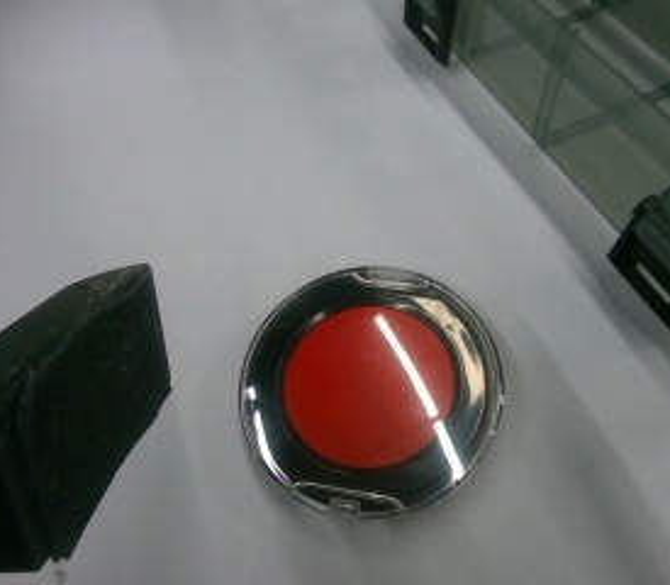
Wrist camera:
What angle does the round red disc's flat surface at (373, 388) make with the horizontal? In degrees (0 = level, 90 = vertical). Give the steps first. Normal (right, down, forward): x=-0.15, y=-0.42, z=-0.89
Up: x=-0.13, y=-0.50, z=-0.86
Result: 5 degrees.
